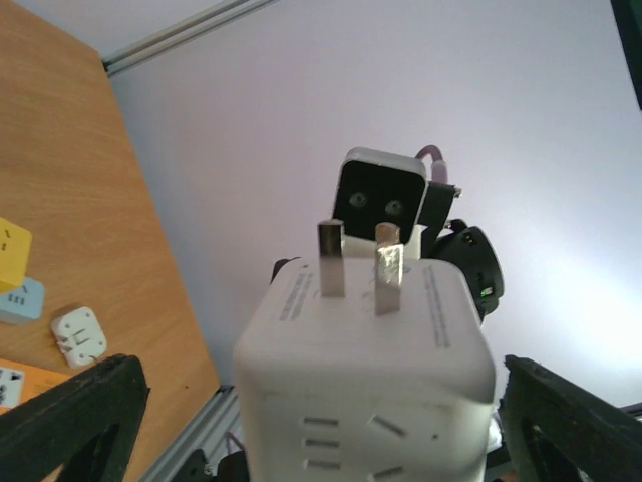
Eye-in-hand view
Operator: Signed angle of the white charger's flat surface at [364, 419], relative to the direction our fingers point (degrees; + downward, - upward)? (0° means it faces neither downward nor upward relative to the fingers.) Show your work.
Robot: Normal (right, down, forward): x=-0.16, y=0.36, z=-0.92
Fingers: x=0.01, y=-0.44, z=0.90
Result: -5
